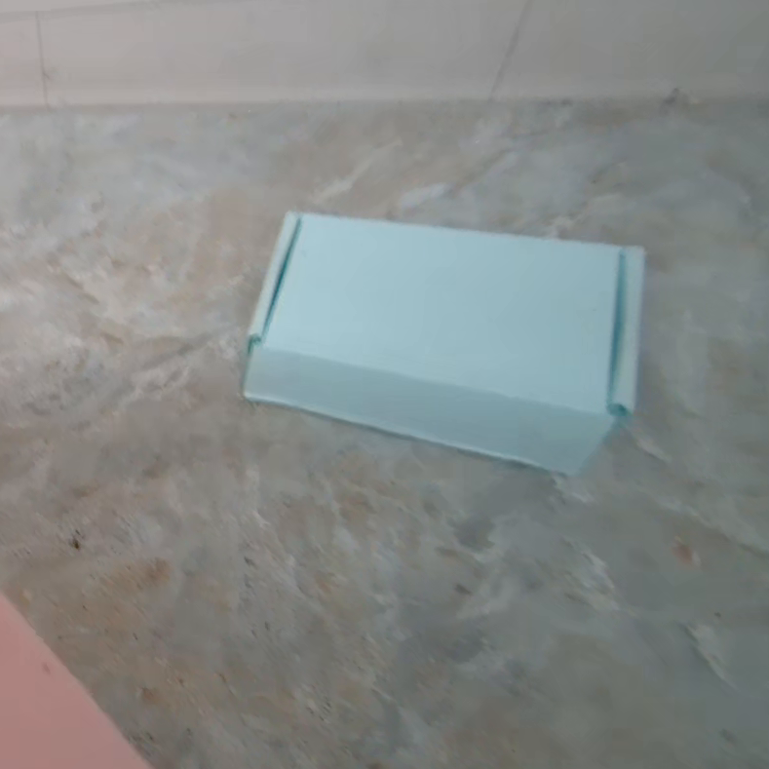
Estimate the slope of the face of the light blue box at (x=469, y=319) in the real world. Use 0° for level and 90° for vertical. 1°
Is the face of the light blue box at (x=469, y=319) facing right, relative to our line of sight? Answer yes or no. yes
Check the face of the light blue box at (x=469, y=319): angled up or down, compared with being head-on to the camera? up
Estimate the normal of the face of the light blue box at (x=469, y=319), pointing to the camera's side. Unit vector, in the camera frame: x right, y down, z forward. (0.21, -0.57, -0.79)
